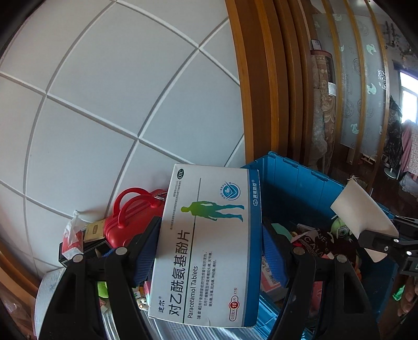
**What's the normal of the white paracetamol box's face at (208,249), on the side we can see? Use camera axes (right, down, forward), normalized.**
x=0.02, y=-0.56, z=-0.82

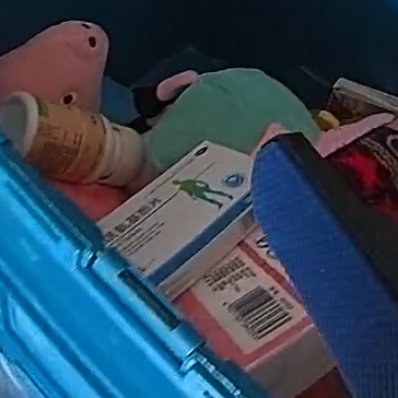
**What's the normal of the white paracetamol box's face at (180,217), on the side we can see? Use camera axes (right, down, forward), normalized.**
x=-0.22, y=-0.75, z=-0.62

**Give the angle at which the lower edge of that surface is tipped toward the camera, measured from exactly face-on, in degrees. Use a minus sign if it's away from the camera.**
50

